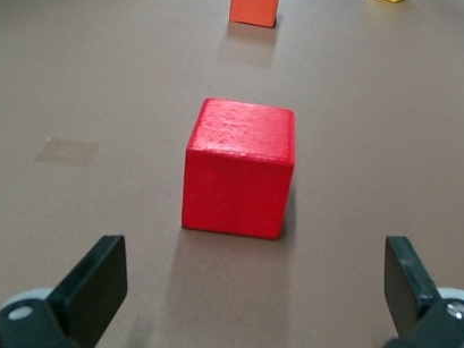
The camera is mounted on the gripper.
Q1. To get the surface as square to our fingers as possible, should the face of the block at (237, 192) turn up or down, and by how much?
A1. Turn it 18 degrees up

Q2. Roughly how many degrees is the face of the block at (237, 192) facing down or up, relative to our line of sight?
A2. 38 degrees down

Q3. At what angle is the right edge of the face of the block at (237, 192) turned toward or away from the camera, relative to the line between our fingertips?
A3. 0 degrees

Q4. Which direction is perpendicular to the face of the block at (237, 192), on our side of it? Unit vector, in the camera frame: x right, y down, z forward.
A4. (-0.10, 0.58, -0.81)

